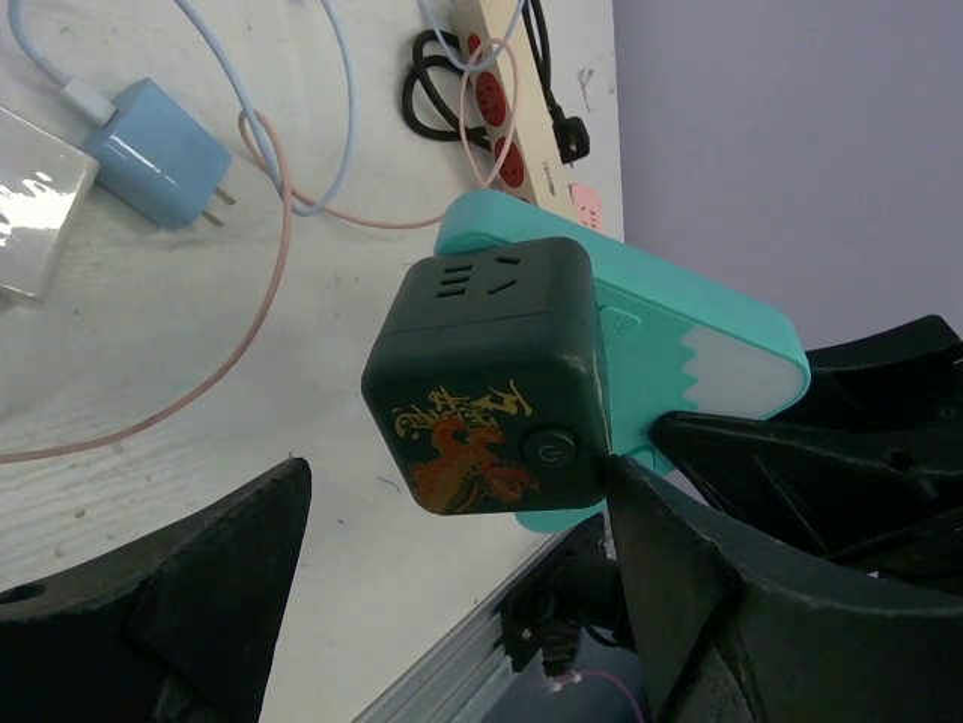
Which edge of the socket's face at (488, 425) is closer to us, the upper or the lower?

upper

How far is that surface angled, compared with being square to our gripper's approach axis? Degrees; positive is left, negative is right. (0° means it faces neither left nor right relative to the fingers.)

5

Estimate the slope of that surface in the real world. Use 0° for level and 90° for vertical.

67 deg

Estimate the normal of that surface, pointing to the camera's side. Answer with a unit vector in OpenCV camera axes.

[-0.09, 0.61, -0.79]

